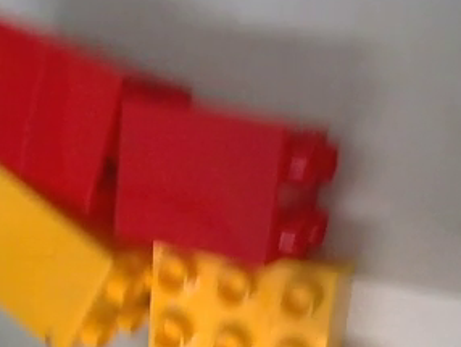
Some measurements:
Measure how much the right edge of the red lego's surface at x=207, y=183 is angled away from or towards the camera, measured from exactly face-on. Towards by 25 degrees.
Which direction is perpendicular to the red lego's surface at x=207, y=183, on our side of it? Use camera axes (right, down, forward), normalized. (-0.39, 0.06, -0.92)
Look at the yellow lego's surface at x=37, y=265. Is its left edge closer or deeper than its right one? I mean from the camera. Deeper.
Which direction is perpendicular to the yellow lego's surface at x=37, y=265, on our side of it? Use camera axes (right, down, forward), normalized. (-0.41, 0.04, -0.91)
